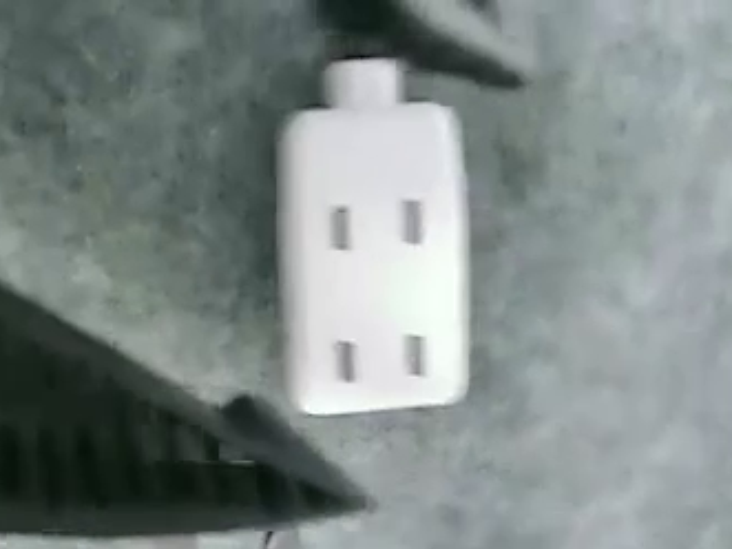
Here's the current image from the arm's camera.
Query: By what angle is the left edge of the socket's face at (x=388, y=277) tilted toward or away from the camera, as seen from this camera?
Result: 7 degrees toward.
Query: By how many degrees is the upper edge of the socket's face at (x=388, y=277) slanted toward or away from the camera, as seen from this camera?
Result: 6 degrees toward.
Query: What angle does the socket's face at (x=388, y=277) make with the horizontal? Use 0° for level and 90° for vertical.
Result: 4 degrees.
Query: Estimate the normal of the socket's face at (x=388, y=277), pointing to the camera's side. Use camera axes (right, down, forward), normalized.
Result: [0.10, 0.10, -0.99]
